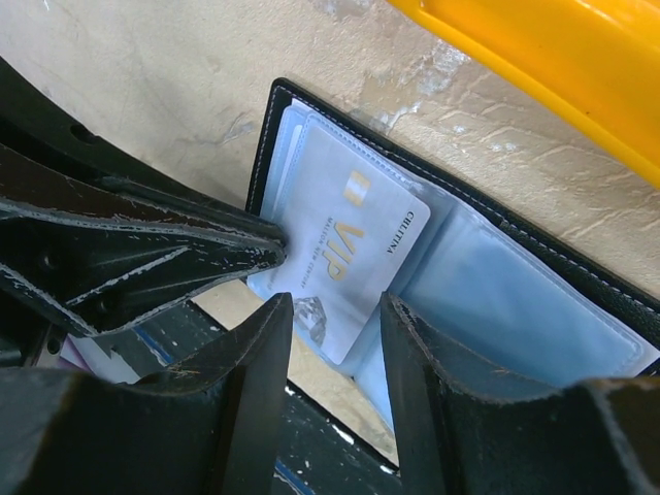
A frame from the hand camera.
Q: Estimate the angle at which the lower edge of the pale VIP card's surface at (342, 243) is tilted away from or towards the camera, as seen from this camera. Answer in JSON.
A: {"direction": "away", "degrees": 19}
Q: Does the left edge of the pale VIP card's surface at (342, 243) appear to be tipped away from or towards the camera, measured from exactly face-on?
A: Away.
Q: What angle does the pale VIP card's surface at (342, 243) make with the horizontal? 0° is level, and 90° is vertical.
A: 0 degrees.
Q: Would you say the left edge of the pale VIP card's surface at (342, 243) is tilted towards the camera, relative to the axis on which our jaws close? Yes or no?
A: No.
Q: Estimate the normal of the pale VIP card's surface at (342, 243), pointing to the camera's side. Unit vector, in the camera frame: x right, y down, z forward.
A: [-0.62, 0.26, -0.74]
